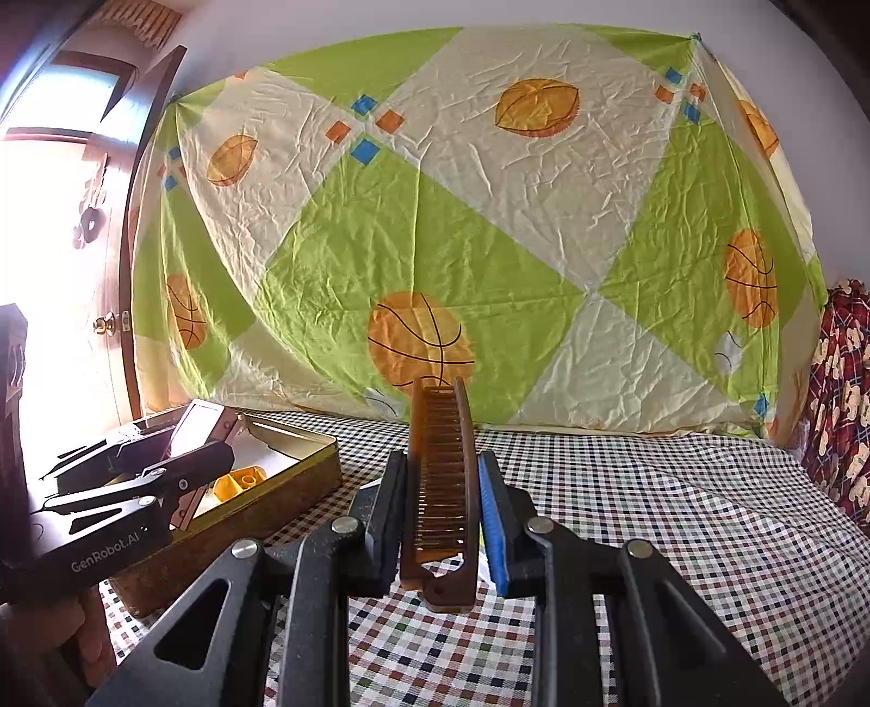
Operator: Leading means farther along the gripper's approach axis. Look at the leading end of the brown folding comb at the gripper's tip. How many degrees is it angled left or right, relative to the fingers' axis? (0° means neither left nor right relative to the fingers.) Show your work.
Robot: Ends: upper (x=446, y=377); lower (x=436, y=612)
Axis, lower to upper (right, down, forward): (0.05, -0.61, 0.79)
Fingers: (0.01, -0.19, 0.98)
Result: right by 3 degrees
